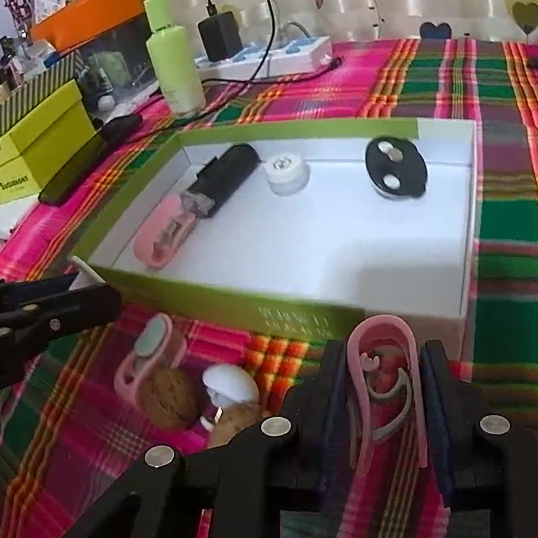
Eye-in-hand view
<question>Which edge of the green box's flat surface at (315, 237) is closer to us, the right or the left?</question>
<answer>Right.</answer>
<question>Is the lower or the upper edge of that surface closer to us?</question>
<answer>Lower.</answer>
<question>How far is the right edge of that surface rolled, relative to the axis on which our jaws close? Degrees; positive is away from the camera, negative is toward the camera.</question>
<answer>-7</answer>
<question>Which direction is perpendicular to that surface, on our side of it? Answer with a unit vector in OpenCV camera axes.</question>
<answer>[-0.33, -0.62, -0.71]</answer>
